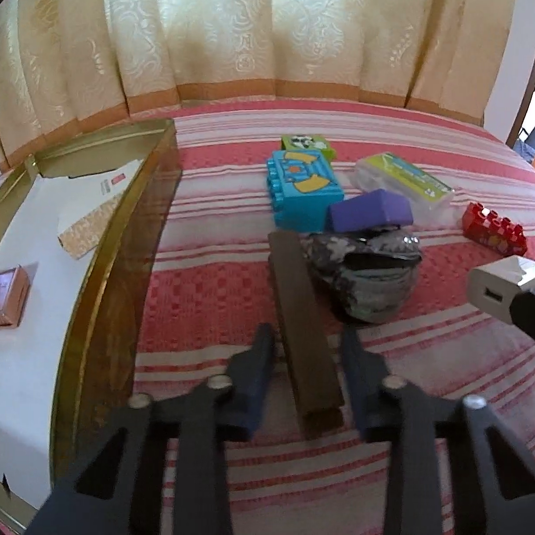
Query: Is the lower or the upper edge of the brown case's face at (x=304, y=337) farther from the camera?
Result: upper
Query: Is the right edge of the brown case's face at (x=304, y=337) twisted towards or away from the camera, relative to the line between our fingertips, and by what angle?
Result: away by 5°
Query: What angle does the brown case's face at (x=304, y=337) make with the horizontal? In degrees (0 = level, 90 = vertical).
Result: 1°
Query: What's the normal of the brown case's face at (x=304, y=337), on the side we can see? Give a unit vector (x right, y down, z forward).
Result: [-0.01, -0.62, -0.78]
